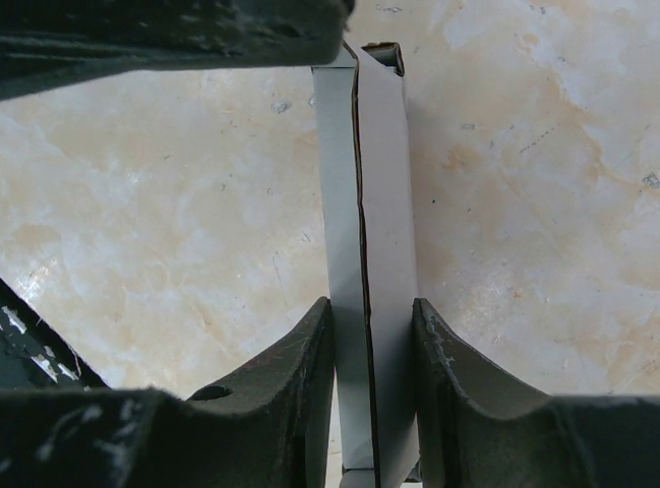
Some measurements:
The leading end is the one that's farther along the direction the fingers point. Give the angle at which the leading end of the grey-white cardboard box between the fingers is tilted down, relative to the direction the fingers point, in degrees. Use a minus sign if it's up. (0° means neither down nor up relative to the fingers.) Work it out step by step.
Ends: upper (358, 42); lower (382, 487)
Axis, lower to upper (right, down, forward): (-0.06, -0.99, -0.10)
Fingers: (0.08, -0.76, 0.65)
Result: -47
